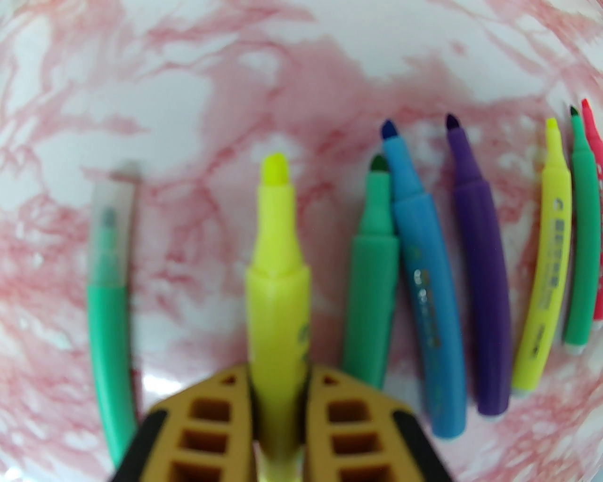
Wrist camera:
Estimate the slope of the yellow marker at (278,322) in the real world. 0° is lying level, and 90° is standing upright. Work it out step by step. Ends: upper (277,154); lower (281,481)
Axis, lower to upper (right, down, forward): x=0.00, y=-0.99, z=-0.13
Up: x=0.03, y=0.01, z=-1.00
Result: 7 degrees
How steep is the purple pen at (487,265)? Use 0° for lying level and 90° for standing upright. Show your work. Ends: upper (447,114); lower (491,417)
Axis, lower to upper (right, down, forward): x=-0.23, y=-0.97, z=0.02
Up: x=0.03, y=0.01, z=-1.00
Result: 2 degrees
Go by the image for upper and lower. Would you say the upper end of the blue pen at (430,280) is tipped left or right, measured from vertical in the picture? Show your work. Ends: upper (383,122); lower (449,438)
Result: left
